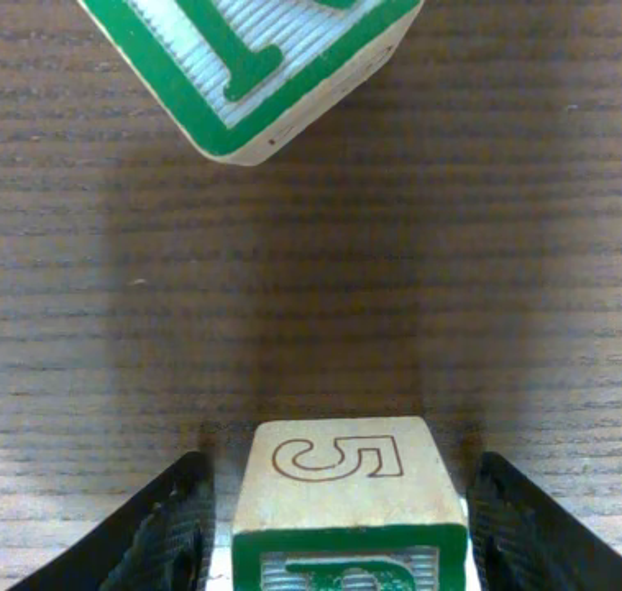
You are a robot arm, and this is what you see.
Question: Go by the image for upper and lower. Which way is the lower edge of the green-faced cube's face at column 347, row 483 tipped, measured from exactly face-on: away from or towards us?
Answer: Towards.

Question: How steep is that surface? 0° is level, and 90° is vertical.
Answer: 89°.

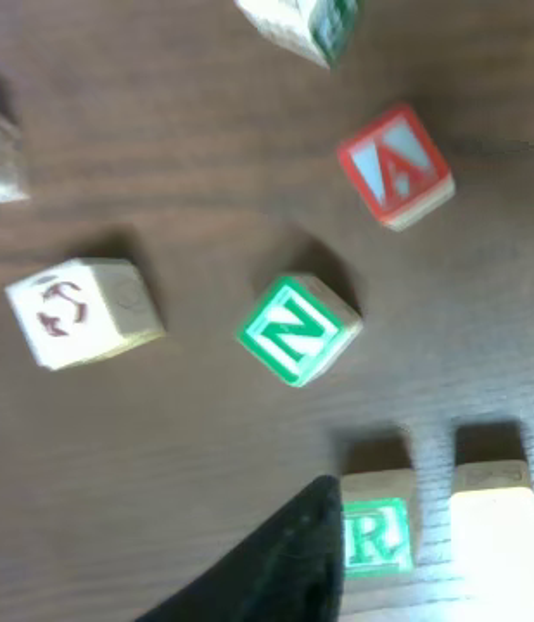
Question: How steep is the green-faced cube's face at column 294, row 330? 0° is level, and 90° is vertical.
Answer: 1°.

